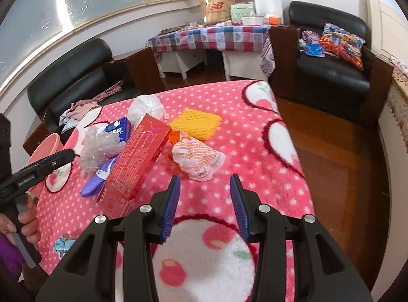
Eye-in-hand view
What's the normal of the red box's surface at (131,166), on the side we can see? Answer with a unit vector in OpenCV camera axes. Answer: (-0.03, -0.21, -0.98)
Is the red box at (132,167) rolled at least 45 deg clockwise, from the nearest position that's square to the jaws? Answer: no
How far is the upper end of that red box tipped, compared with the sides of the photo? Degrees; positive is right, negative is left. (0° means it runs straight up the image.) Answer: 28
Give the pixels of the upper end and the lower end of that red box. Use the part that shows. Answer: (160,120) and (108,216)
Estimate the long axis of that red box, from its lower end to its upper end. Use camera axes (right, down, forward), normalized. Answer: (0.47, -0.86, 0.17)
